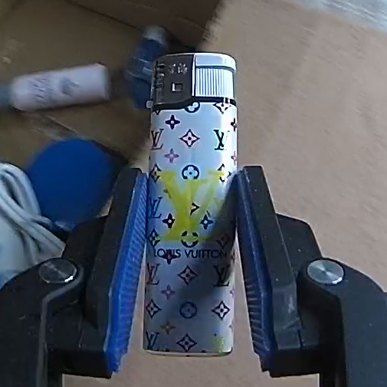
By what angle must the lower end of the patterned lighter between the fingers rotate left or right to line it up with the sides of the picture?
Turn it right by 3 degrees
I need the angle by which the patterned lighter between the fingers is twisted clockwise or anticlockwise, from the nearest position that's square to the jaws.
Clockwise by 3 degrees
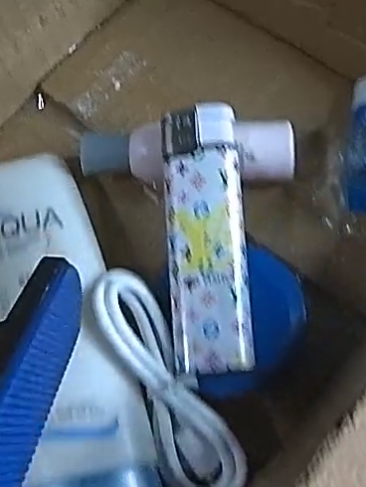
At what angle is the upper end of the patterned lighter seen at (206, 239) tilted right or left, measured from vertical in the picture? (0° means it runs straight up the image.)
Left by 3 degrees
